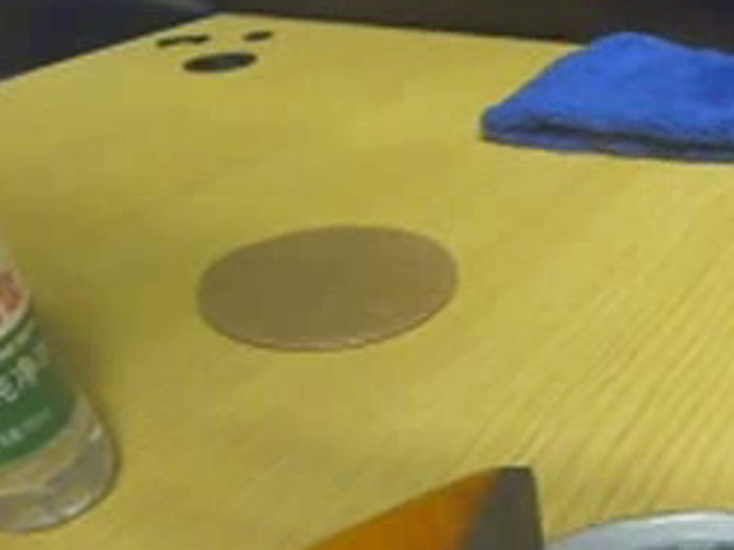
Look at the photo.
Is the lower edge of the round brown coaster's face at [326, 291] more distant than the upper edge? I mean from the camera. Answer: No
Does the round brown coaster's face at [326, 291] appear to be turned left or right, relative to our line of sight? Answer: Left
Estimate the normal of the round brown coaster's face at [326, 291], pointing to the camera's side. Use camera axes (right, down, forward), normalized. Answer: [-0.15, -0.85, -0.51]
